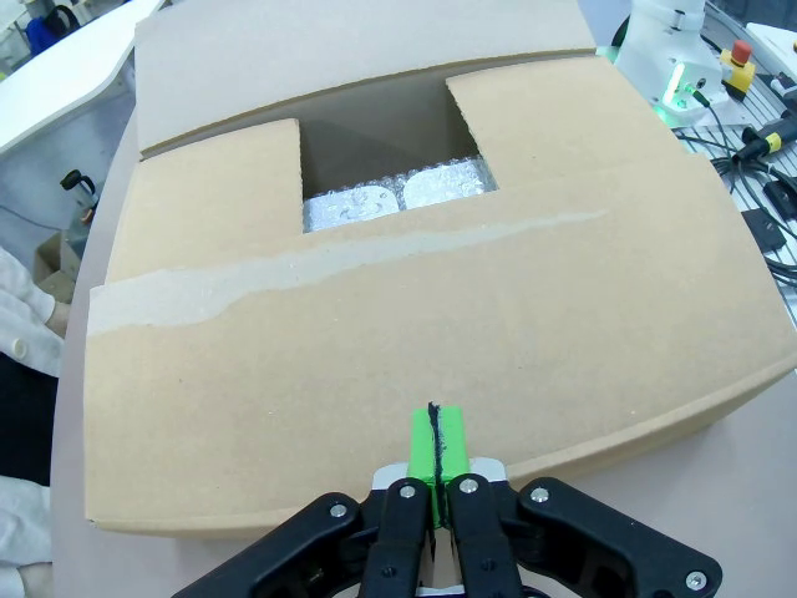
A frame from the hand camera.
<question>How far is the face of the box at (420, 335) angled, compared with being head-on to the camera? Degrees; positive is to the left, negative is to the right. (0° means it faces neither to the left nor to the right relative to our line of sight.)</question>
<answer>3</answer>
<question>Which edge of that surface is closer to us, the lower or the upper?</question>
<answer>Lower.</answer>
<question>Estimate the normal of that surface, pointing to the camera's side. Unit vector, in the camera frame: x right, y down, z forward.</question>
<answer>x=-0.09, y=-0.42, z=-0.90</answer>
